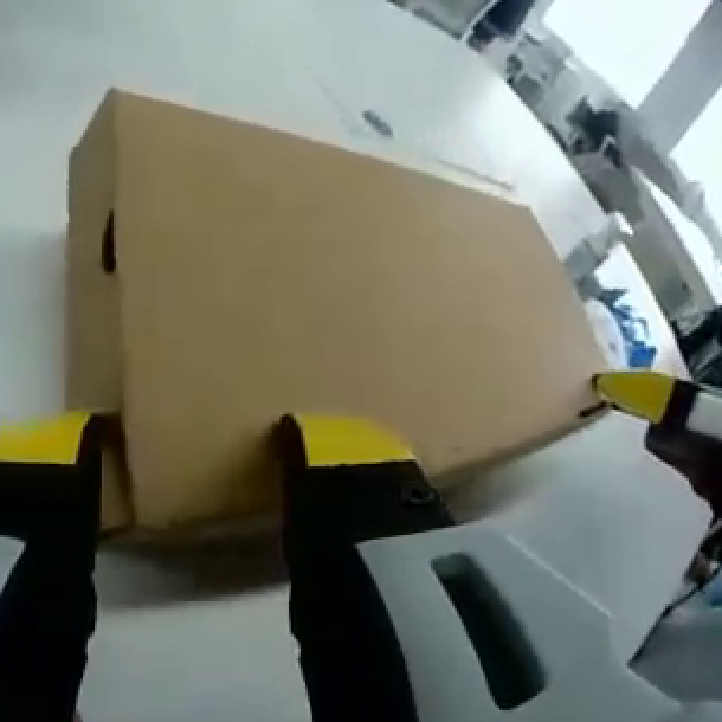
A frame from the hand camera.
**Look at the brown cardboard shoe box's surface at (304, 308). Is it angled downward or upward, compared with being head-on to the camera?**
up

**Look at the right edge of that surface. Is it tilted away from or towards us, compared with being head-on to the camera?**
away

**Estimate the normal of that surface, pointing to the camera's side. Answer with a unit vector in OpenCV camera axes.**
[0.64, -0.34, -0.69]

